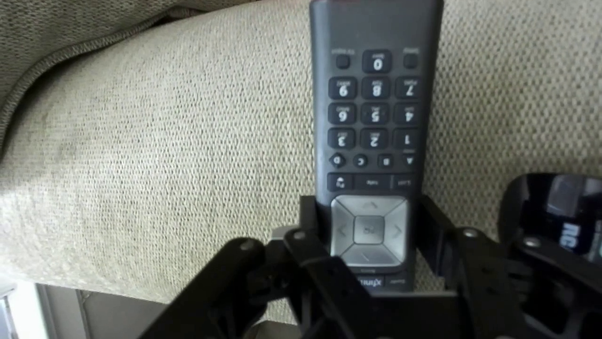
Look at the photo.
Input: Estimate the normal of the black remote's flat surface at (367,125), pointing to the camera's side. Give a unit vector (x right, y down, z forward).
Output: [-0.10, 0.30, -0.95]
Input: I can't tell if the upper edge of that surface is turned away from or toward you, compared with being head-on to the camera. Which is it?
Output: Toward.
